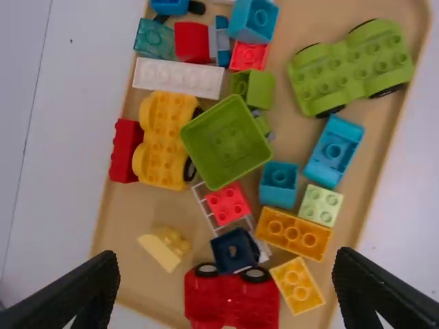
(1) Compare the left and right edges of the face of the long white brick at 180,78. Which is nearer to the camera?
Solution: Right.
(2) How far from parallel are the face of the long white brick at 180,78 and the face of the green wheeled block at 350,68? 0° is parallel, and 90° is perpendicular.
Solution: 13 deg.
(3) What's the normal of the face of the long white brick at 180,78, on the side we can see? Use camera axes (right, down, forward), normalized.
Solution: x=-0.27, y=0.23, z=-0.94
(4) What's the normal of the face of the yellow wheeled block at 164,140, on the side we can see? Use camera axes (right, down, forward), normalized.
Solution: x=-0.37, y=0.06, z=-0.93
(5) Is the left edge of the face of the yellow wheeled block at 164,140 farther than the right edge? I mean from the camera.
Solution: Yes.
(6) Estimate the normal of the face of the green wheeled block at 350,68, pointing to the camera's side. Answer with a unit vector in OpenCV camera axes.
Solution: x=-0.26, y=0.00, z=-0.97
